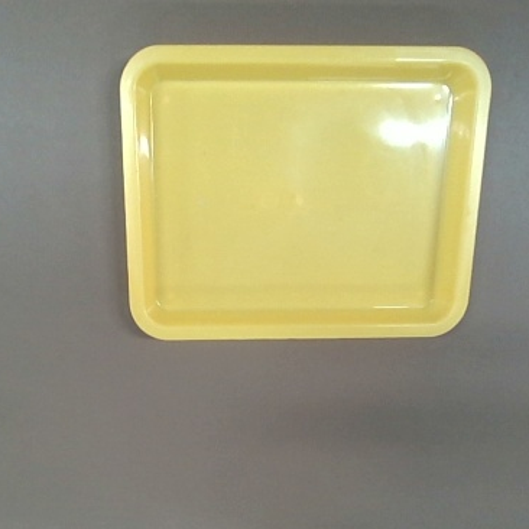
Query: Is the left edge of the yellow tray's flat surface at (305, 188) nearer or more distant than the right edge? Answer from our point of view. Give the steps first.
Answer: Normal (right, down, forward): (0.11, 0.11, -0.99)
Result: Nearer
